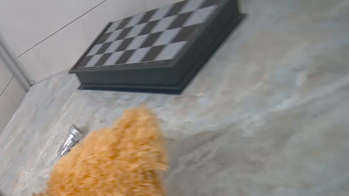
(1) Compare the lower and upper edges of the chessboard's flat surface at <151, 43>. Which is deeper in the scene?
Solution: Upper.
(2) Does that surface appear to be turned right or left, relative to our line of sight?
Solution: Left.
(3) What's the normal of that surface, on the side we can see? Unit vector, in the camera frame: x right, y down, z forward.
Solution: [-0.31, -0.76, -0.57]
